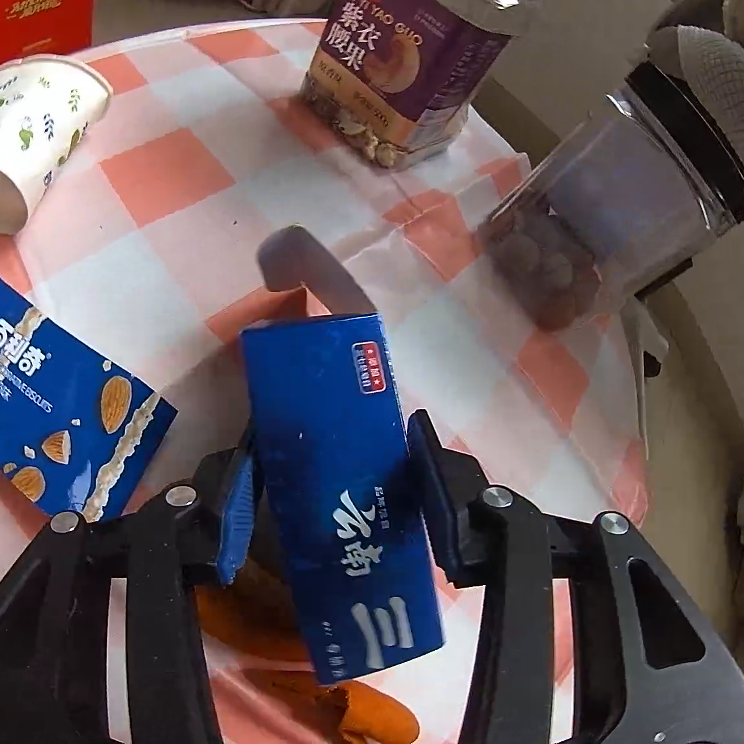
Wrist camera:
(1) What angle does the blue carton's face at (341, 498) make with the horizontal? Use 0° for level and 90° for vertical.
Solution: 17 degrees
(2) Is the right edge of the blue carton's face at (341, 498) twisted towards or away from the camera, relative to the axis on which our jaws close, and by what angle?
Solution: 6 degrees away
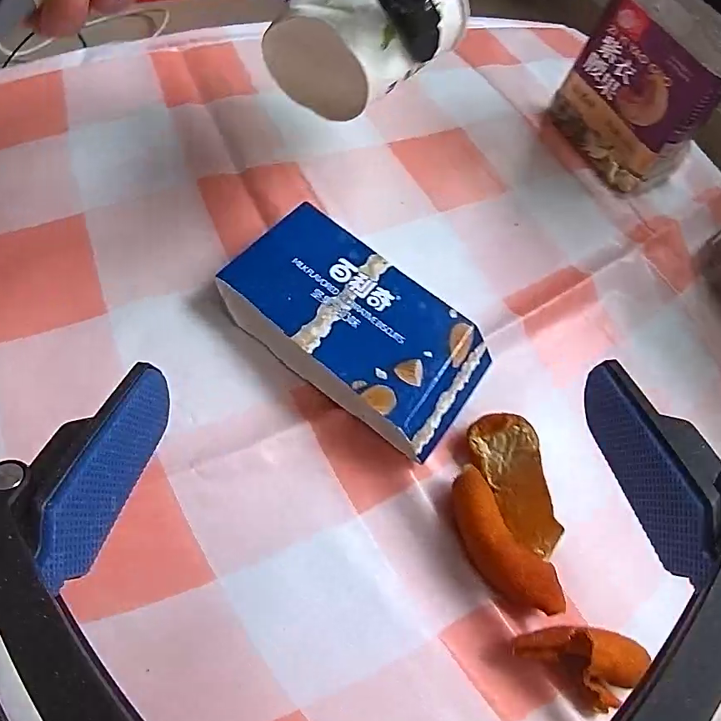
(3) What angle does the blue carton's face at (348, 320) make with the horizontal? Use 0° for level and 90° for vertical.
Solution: 5 degrees
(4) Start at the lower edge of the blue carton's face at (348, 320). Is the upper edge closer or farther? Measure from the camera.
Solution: farther
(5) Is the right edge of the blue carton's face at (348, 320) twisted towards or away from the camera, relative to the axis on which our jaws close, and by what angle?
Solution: 10 degrees away
